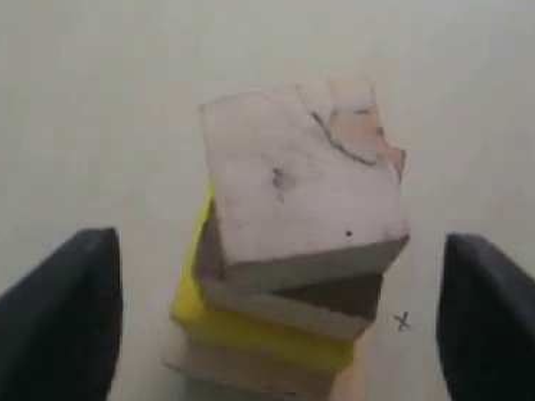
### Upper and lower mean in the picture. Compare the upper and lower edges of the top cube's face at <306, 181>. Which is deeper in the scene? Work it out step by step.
Normal (right, down, forward): [0.02, -0.25, -0.97]
Result: upper

